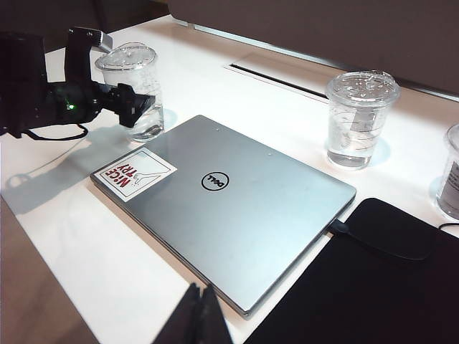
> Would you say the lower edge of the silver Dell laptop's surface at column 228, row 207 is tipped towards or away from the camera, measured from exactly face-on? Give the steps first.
Normal (right, down, forward): (-0.07, -0.75, -0.65)
Result: towards
